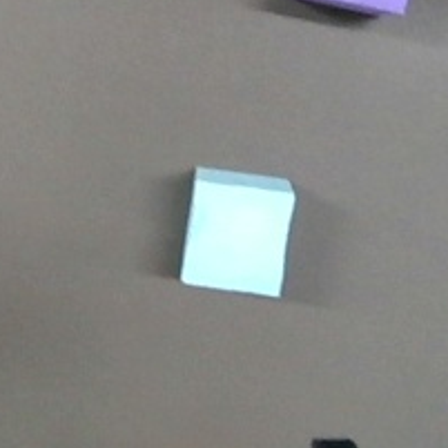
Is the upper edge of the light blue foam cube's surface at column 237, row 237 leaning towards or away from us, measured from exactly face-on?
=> towards us
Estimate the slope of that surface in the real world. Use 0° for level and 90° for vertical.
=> 1 degree
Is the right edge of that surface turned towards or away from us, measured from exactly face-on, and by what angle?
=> away from us by 2 degrees
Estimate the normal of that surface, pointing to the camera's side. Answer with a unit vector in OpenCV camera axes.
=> [0.01, 0.22, -0.98]
